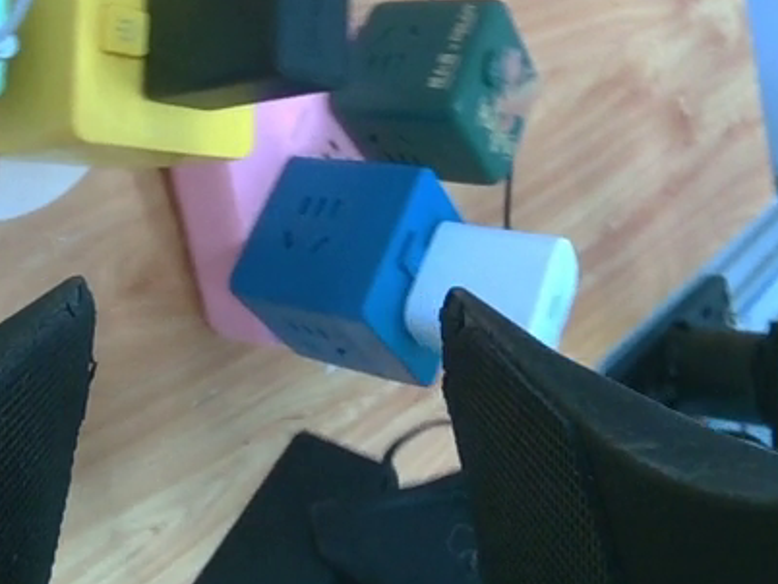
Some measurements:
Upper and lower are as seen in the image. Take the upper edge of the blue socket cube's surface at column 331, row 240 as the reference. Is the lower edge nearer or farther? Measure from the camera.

nearer

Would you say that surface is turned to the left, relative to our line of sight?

yes

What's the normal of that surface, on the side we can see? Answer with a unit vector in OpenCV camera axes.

(-0.40, -0.41, -0.82)

